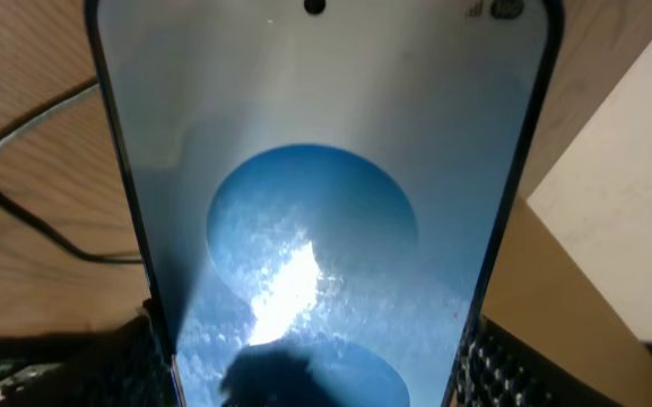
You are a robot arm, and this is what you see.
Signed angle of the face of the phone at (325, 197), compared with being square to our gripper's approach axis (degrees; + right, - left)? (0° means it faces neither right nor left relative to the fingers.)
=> -3
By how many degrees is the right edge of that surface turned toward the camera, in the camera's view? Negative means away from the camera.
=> 2
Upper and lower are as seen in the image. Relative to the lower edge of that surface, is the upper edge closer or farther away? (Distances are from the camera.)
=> closer
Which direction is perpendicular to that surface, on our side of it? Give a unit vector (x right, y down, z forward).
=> x=-0.03, y=0.35, z=-0.94
